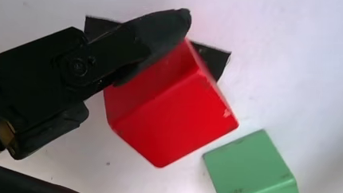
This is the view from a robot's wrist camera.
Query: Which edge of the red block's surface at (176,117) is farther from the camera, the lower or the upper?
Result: Lower
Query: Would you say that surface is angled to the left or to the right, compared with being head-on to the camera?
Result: Right
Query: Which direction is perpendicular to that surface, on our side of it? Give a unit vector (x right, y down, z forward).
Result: [0.21, 0.62, -0.76]
